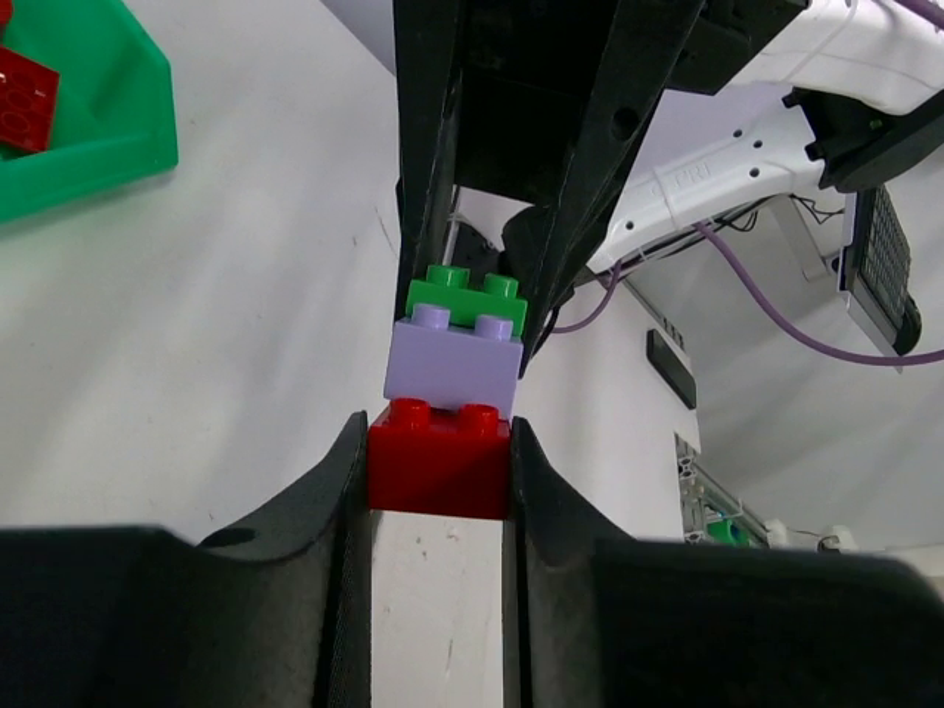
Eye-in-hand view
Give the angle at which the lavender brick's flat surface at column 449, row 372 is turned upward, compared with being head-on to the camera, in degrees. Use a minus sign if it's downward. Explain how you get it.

Normal (right, down, forward): (0.00, 0.26, -0.96)
Result: -17

